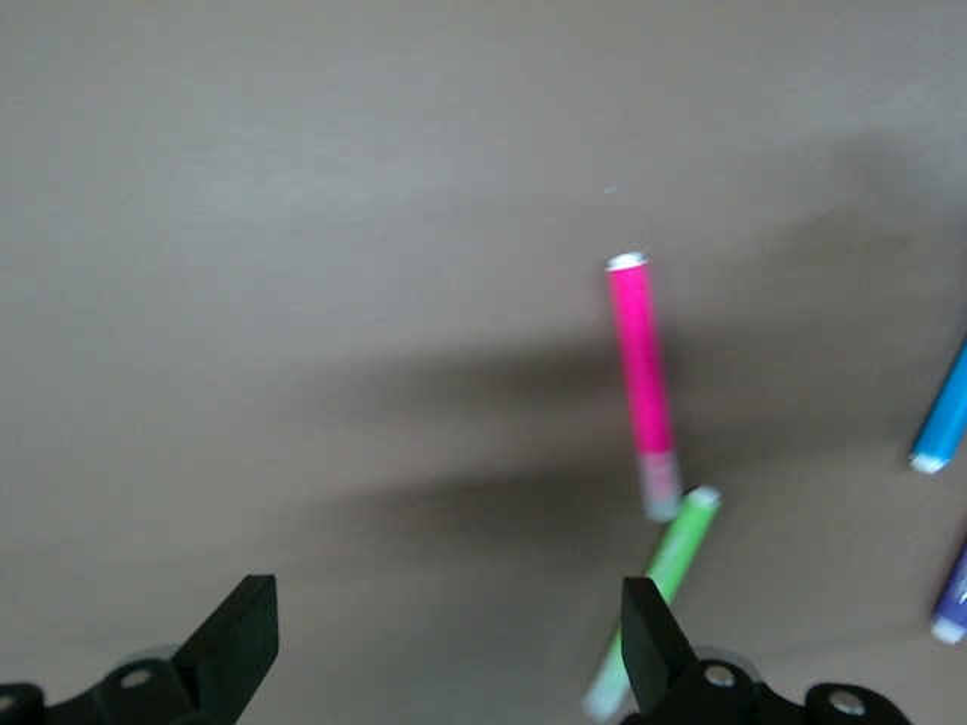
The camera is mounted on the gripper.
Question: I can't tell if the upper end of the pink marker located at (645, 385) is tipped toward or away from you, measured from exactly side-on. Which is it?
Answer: Toward.

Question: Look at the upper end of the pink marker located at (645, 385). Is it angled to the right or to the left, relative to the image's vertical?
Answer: Left.

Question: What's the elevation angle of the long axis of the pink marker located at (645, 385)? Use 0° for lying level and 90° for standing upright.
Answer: 2°.

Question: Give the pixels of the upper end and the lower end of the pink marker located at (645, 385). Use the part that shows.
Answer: (624, 253) and (666, 520)

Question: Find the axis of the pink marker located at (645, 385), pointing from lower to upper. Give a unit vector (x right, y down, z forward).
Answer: x=-0.21, y=-0.95, z=-0.22

